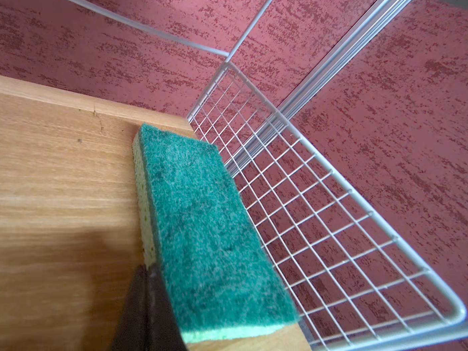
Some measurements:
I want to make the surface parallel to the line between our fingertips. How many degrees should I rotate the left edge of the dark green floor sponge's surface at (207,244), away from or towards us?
turn it 22° away from us
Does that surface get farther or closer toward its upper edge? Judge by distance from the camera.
farther
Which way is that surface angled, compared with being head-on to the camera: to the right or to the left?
right
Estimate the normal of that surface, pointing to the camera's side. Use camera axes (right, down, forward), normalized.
[0.59, -0.63, -0.50]
